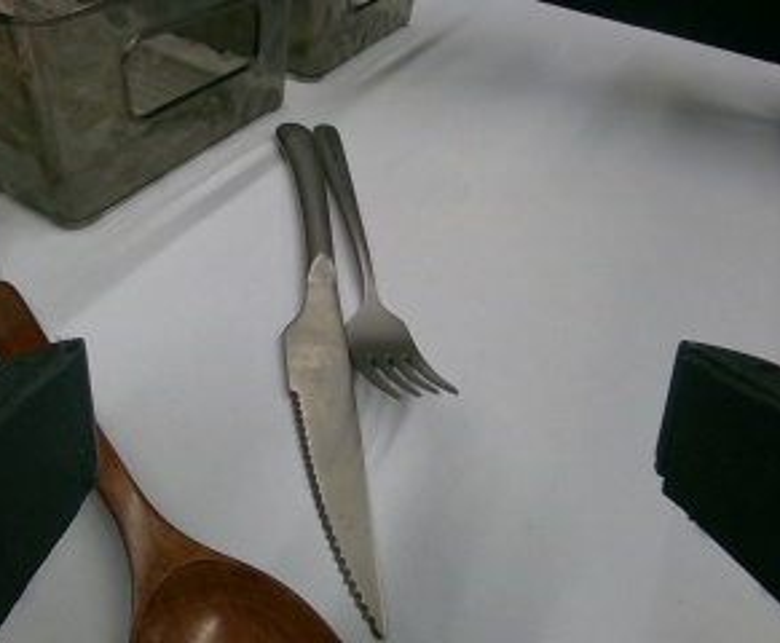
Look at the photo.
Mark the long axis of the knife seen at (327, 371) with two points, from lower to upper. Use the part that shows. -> (352, 640) and (304, 121)
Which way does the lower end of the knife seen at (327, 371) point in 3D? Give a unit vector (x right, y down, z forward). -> (0.14, 0.74, -0.66)
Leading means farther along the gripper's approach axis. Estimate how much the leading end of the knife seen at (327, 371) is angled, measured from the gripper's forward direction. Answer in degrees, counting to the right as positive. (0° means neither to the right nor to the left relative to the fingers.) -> -5
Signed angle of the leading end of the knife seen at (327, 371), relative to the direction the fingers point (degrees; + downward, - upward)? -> -30
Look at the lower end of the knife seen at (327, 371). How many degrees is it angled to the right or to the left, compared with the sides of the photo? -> 5 deg right
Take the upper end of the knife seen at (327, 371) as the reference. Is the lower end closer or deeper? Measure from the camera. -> closer
